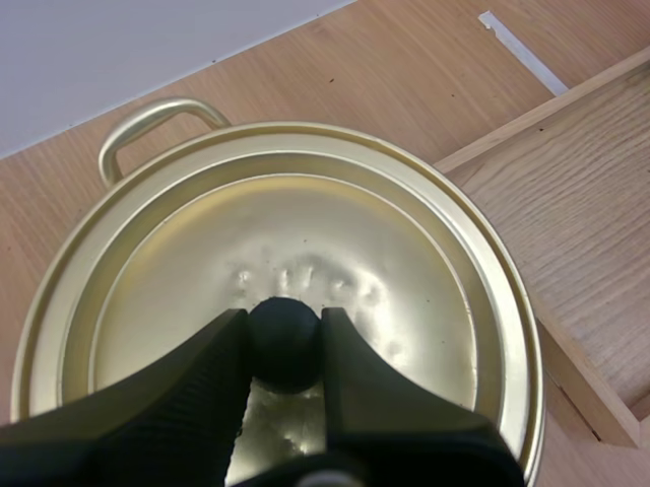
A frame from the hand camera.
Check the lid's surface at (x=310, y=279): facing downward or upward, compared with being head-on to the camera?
Up.
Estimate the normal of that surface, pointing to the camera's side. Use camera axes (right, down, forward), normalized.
x=0.02, y=-0.27, z=-0.96
